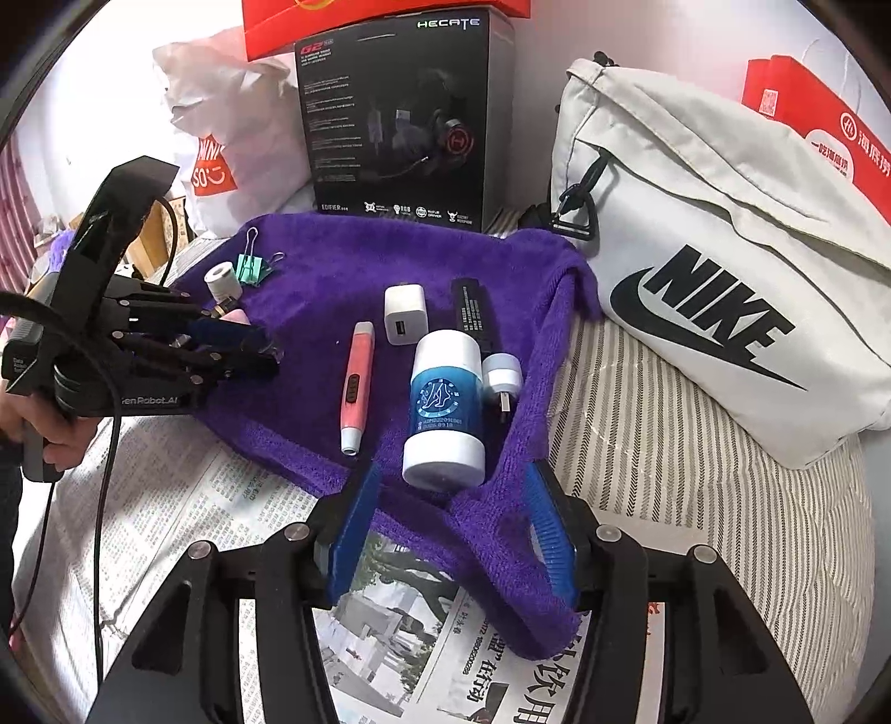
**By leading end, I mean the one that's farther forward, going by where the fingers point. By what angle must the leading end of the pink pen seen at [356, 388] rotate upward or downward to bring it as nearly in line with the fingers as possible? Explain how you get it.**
Ends: upper [365, 321]; lower [349, 455]
Axis, lower to upper (right, down, forward): [-0.05, -0.78, 0.63]
Fingers: [0.02, -0.21, 0.98]
Result: Turn it 39 degrees down.

